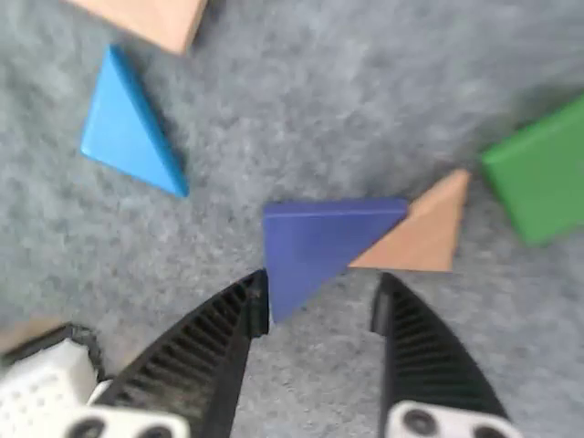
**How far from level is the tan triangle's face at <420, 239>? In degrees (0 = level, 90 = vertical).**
1°.

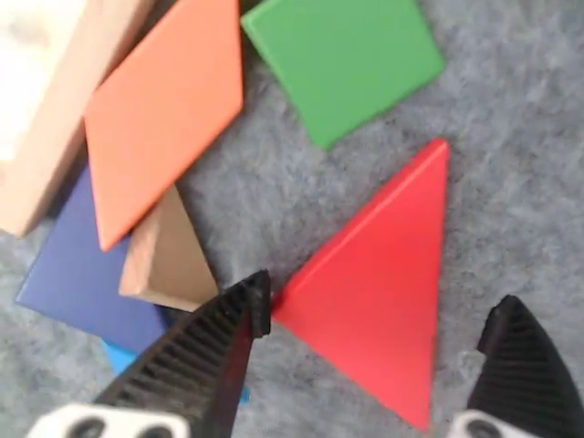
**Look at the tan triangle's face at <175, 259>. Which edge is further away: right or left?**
Right.

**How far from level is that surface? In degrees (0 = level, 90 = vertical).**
50°.

